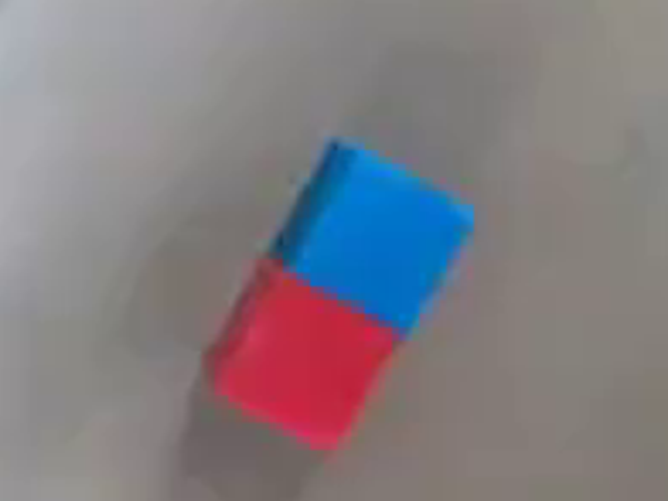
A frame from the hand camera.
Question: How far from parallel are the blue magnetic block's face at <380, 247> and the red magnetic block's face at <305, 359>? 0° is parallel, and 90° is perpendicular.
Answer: 2 deg.

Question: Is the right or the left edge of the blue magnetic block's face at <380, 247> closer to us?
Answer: Left.

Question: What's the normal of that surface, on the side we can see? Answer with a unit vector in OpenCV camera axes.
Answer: [0.17, 0.12, -0.98]

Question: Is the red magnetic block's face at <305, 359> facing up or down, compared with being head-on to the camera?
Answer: Down.

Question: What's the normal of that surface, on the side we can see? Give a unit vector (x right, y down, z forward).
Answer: [0.14, 0.15, -0.98]

